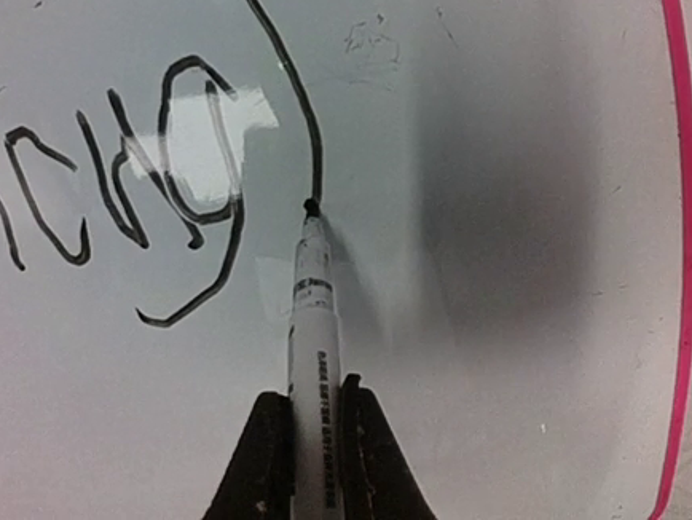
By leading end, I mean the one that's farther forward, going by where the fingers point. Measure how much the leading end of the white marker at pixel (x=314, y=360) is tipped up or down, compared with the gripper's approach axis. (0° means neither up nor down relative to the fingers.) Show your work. Ends: upper (x=313, y=201); lower (x=314, y=519)
Axis, lower to upper (right, down, forward): x=-0.05, y=-0.58, z=0.82
Fingers: x=-0.05, y=-0.63, z=0.78
Result: down by 4 degrees
